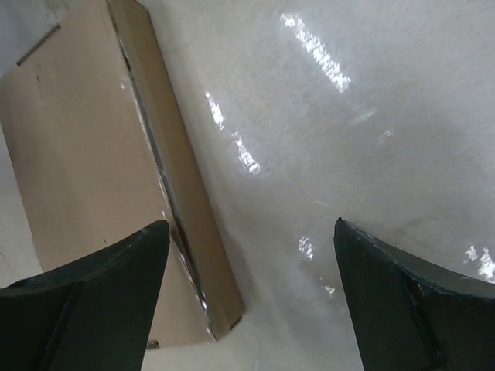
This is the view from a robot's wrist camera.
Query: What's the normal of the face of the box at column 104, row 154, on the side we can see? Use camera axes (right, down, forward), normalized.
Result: (-0.45, 0.09, -0.89)
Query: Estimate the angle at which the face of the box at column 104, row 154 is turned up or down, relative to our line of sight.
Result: down by 2 degrees
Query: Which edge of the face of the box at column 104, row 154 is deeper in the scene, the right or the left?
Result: left
